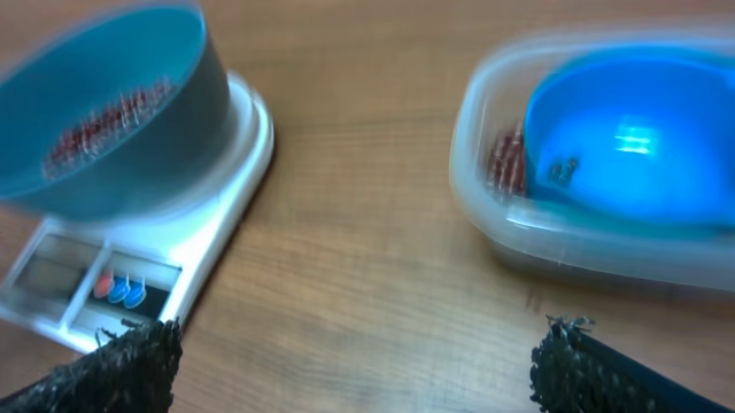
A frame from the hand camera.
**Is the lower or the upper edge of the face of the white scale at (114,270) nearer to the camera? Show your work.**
Normal (right, down, forward): (-0.24, -0.45, -0.86)
Result: the lower edge

